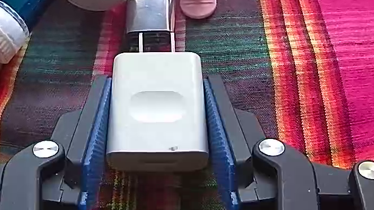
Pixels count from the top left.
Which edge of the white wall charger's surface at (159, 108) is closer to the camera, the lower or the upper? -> the lower edge
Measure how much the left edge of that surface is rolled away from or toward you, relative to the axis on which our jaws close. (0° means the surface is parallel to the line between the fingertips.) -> 3 degrees away from me
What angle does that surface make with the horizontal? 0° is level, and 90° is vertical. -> 4 degrees
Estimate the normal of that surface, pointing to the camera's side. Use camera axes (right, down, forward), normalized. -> x=0.03, y=-0.44, z=-0.90
